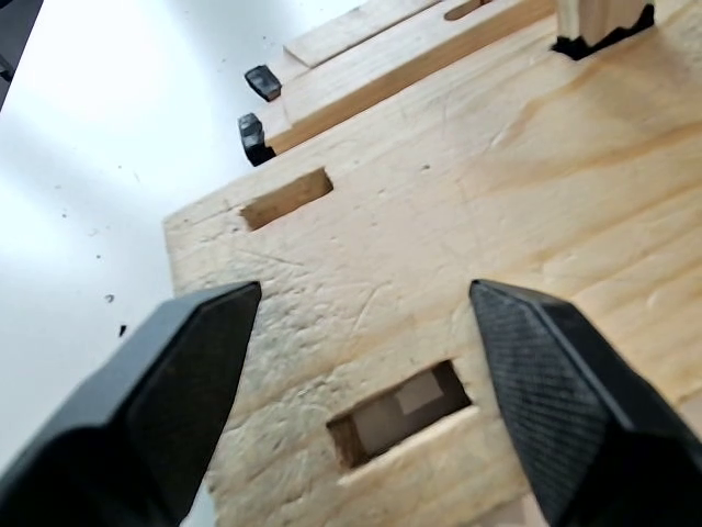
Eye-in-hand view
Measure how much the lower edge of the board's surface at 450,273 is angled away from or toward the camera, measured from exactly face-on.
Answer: Toward the camera by 23°
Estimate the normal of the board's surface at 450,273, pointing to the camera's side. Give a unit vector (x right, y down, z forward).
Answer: [-0.18, -0.42, -0.89]
